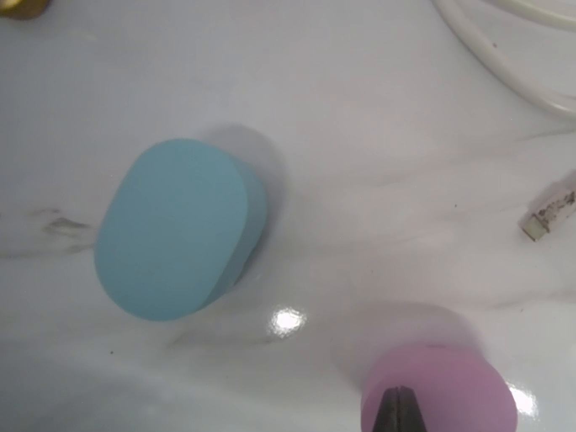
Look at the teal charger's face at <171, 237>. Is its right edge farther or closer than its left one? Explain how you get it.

Normal (right, down, forward): x=-0.31, y=-0.04, z=-0.95
Result: closer

